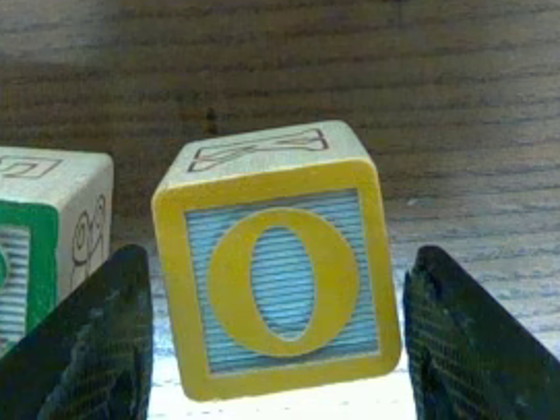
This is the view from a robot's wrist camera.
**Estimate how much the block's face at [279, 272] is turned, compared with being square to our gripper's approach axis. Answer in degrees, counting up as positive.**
24

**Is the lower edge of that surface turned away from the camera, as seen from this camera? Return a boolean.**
true

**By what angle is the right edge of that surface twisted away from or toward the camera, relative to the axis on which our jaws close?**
0°

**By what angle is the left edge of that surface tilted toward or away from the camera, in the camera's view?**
0°

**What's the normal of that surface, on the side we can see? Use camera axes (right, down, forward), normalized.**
[0.01, 0.26, -0.96]

